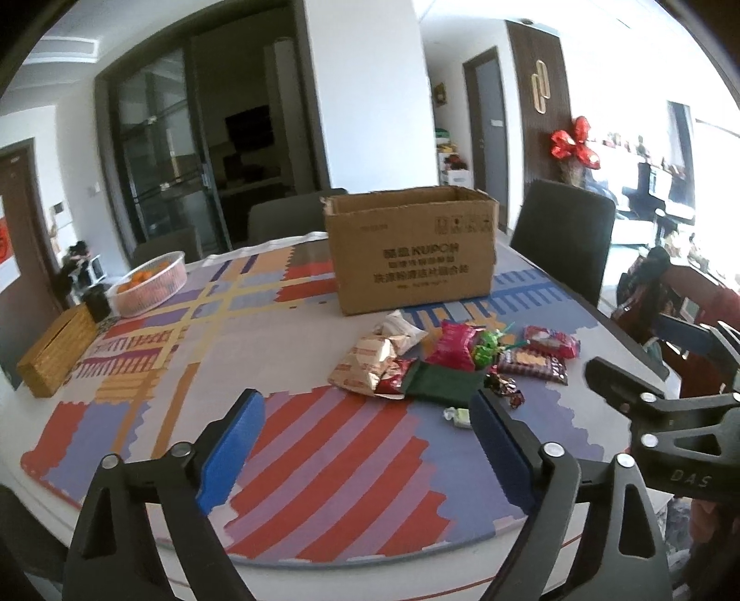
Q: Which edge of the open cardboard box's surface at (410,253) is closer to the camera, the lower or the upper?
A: upper
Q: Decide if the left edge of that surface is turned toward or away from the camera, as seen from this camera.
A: toward
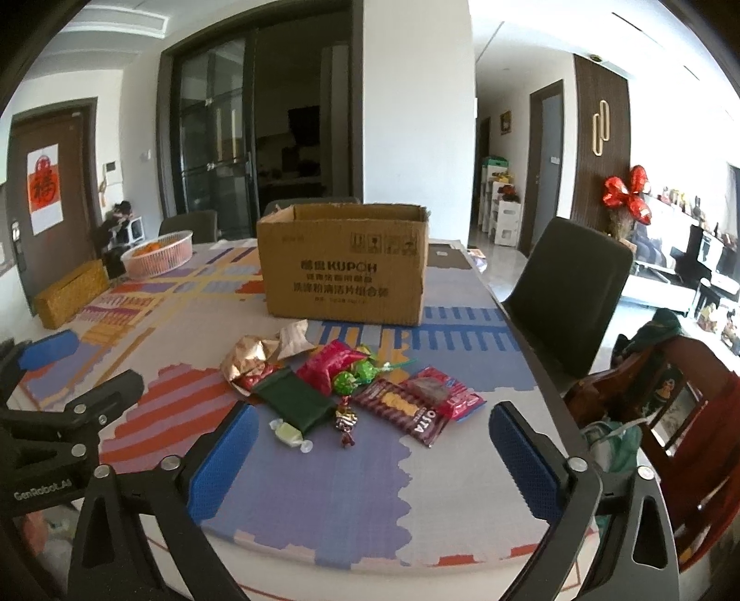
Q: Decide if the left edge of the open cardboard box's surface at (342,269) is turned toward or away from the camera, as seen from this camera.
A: away
